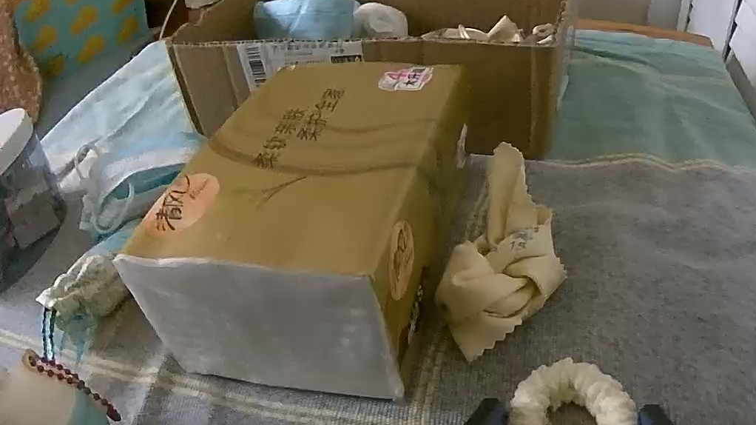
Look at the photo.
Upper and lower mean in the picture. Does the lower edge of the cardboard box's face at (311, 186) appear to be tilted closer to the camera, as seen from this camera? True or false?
true

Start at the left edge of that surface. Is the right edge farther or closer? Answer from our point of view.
closer

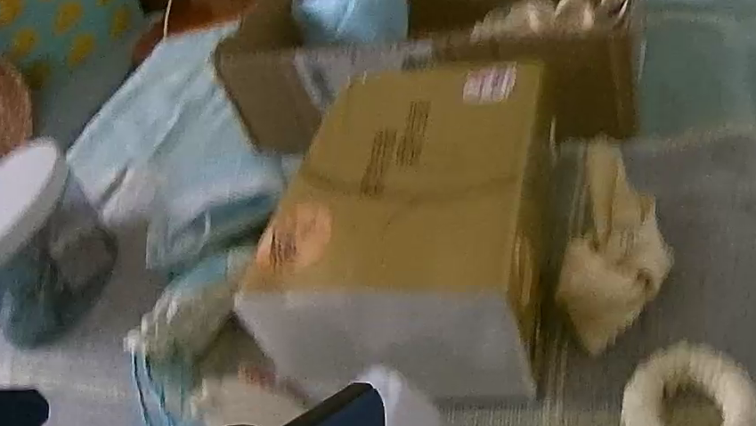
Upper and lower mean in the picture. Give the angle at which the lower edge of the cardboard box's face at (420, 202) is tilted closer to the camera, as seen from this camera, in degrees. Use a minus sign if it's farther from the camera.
48

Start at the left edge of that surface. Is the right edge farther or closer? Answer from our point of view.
closer

